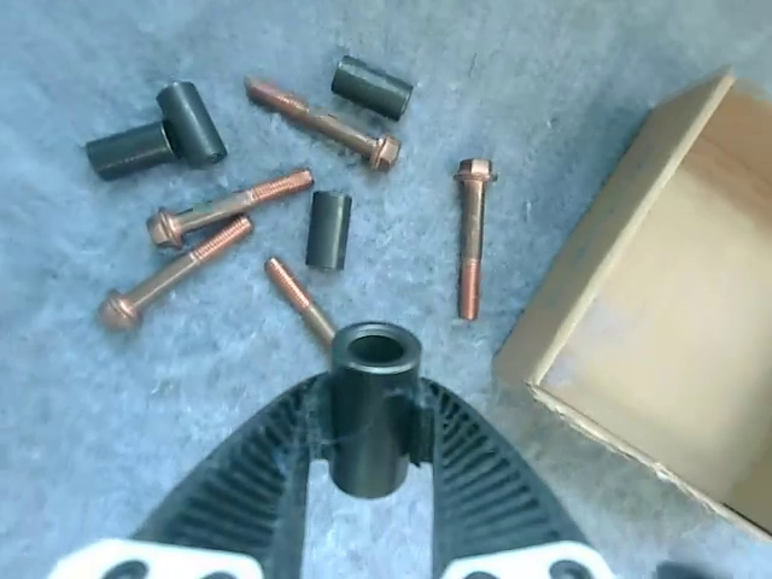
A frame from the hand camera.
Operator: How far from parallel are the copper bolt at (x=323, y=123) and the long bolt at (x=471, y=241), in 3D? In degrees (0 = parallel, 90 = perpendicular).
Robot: 65°.
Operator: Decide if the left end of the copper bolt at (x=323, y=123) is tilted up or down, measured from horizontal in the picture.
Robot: Up.
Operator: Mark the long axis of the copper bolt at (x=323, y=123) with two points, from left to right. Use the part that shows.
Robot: (x=244, y=82) and (x=395, y=160)
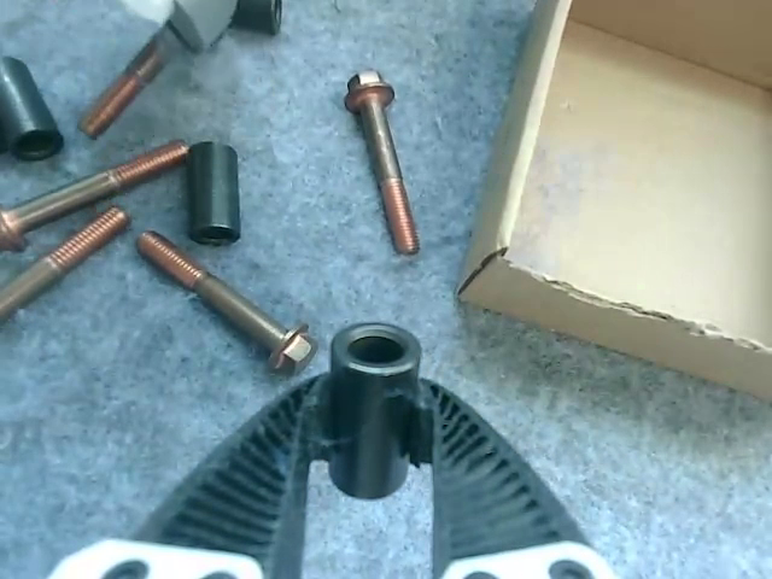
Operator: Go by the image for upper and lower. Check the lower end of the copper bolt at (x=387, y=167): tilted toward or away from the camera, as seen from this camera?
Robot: Toward.
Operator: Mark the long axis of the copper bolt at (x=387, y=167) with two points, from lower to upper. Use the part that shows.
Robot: (x=410, y=255) and (x=362, y=72)
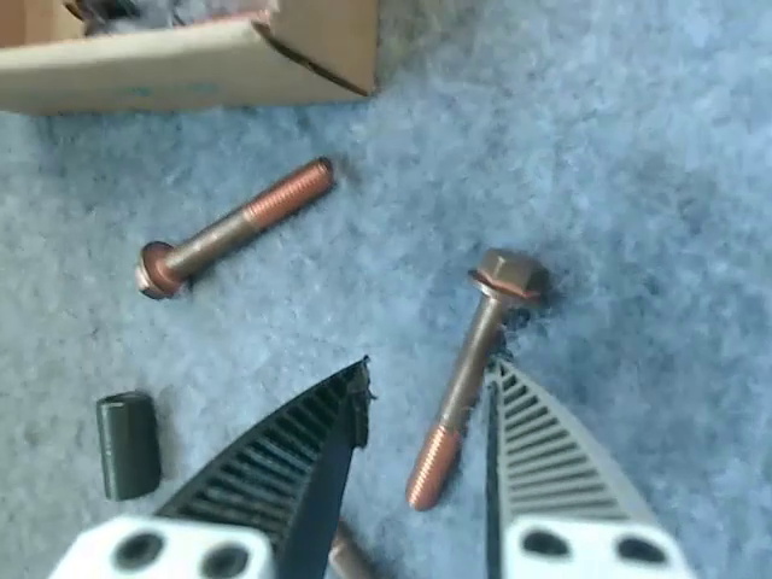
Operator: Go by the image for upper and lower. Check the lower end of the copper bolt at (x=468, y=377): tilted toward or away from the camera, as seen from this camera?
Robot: Away.
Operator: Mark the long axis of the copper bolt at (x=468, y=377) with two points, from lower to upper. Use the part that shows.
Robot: (x=417, y=510) and (x=517, y=251)
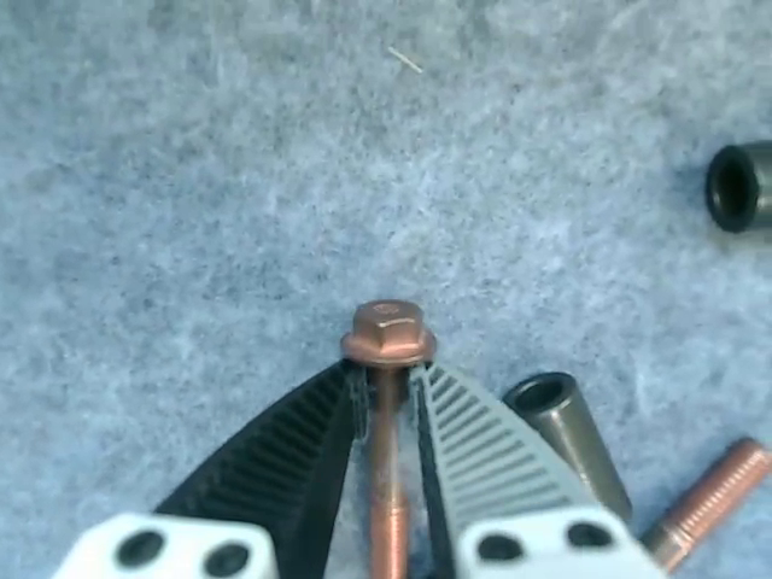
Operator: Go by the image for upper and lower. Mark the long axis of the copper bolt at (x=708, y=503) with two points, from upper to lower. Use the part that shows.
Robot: (x=761, y=444) and (x=654, y=559)
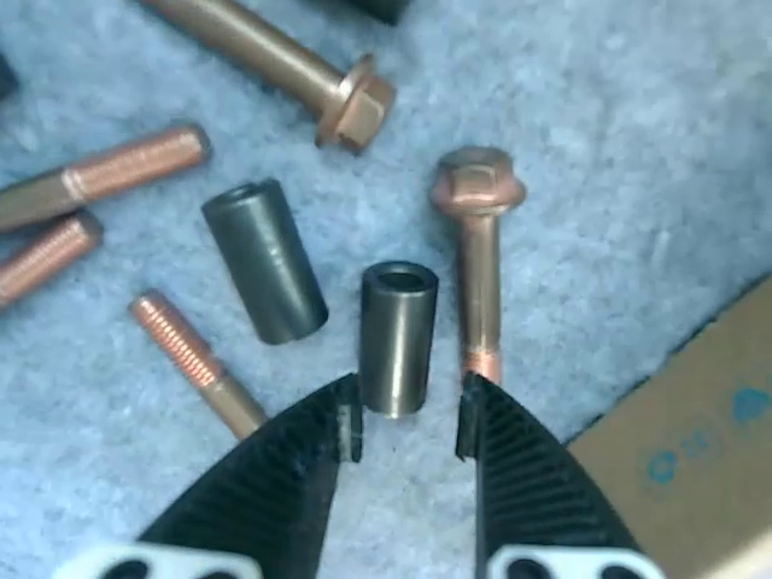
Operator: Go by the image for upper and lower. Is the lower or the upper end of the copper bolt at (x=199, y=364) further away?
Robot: Lower.
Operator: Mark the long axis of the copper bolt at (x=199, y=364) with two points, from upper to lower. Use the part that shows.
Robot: (x=141, y=294) and (x=254, y=431)
